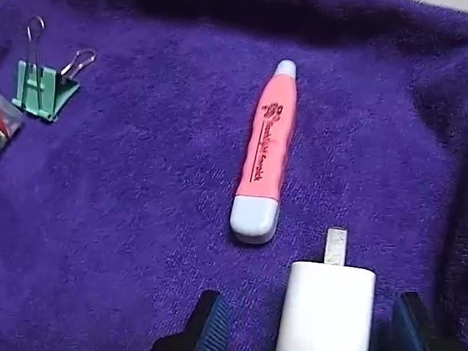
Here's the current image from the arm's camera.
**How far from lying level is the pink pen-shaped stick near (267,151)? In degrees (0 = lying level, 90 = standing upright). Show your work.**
Ends: lower (248,243); upper (289,60)
Axis, upper to lower (right, down, forward): [-0.21, 0.83, -0.51]
Up: [-0.17, -0.55, -0.82]
Result: 0 degrees

